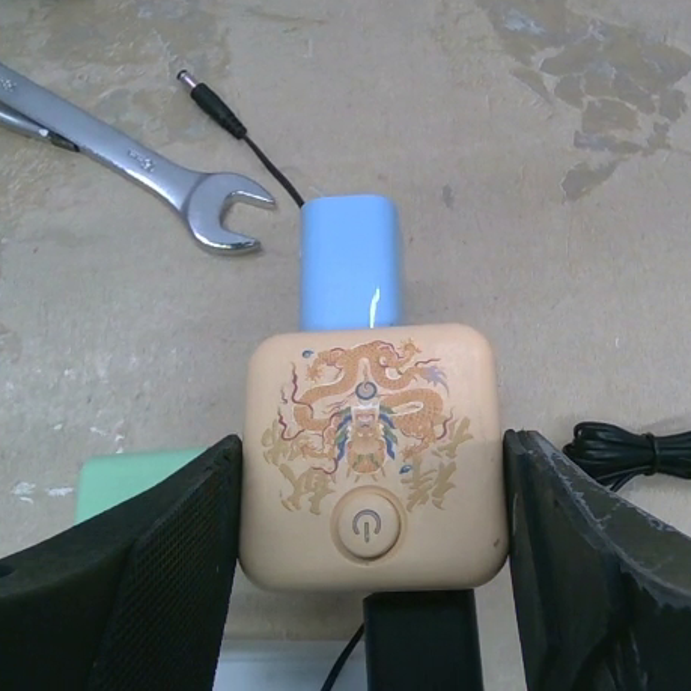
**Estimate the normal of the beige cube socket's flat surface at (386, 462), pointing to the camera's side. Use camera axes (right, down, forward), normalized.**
[-0.17, -0.29, -0.94]

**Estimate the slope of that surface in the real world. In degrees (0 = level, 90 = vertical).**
14 degrees

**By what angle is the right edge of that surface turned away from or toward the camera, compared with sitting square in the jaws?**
4 degrees toward the camera

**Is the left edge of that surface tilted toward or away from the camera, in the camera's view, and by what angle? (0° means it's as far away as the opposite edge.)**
6 degrees away from the camera

